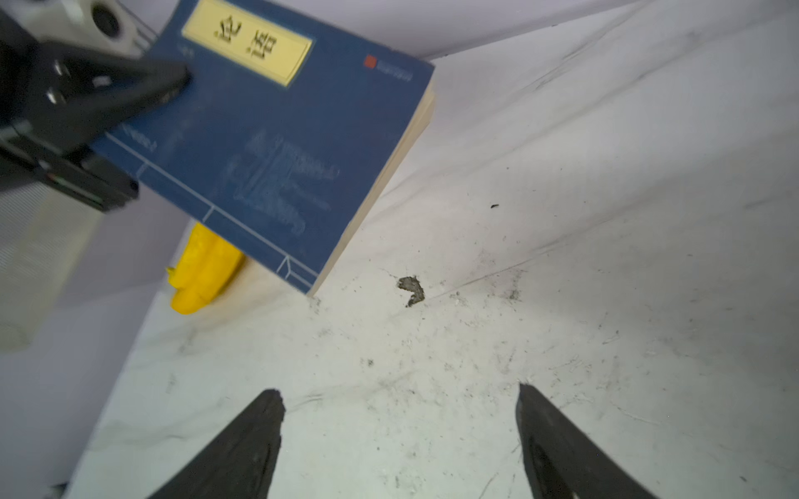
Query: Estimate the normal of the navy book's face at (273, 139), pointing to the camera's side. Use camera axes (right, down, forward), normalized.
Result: (-0.05, -0.19, -0.98)
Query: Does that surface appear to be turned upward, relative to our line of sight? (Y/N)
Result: Y
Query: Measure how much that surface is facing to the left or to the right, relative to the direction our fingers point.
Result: Left by 6 deg.
